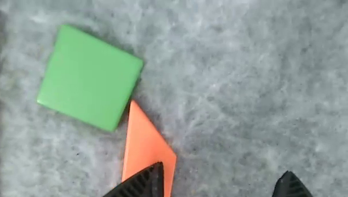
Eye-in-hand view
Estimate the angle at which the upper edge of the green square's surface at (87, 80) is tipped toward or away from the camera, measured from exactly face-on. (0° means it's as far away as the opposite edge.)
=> 4° toward
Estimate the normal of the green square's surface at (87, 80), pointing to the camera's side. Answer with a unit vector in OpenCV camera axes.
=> (0.14, 0.14, -0.98)
